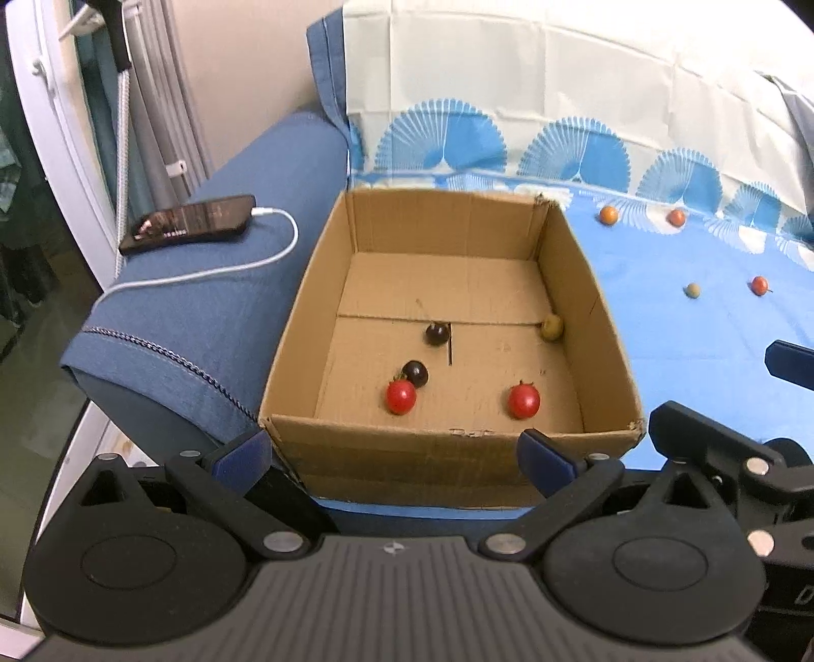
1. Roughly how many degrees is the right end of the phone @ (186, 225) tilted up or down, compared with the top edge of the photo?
12 deg up
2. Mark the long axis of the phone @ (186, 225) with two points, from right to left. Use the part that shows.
(256, 211) and (118, 242)
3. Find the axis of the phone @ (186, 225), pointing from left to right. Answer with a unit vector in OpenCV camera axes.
x=0.98, y=-0.12, z=0.16
